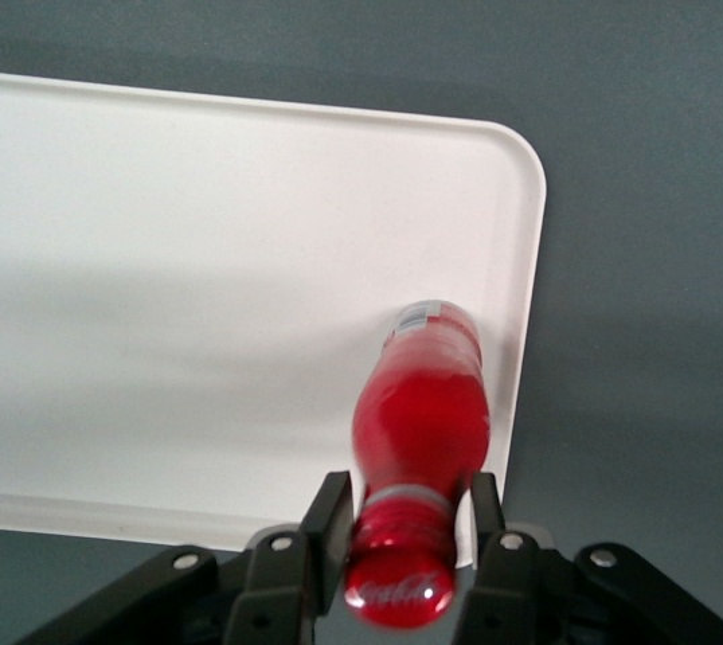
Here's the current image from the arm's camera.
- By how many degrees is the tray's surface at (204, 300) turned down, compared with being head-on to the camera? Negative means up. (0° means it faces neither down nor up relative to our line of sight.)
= 13
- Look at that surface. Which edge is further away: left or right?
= The left edge.
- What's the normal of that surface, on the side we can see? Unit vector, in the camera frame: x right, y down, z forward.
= (-0.14, 0.25, -0.96)
